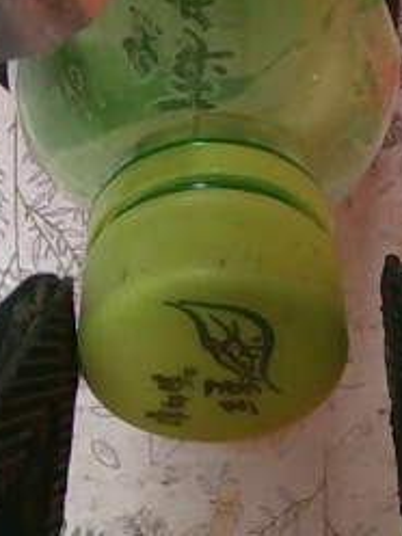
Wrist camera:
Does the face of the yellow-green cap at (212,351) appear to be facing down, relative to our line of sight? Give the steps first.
Normal (right, down, forward): [-0.05, 0.62, -0.78]
Result: Yes
